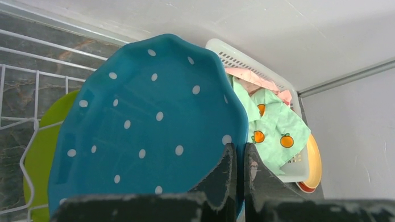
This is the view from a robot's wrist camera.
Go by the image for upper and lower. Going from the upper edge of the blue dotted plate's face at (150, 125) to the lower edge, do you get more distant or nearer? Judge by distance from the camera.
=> Nearer.
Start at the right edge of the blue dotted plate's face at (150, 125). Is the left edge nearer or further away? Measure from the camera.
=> Further away.
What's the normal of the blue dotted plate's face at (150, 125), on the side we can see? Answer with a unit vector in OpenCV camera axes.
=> x=-0.53, y=-0.20, z=-0.83
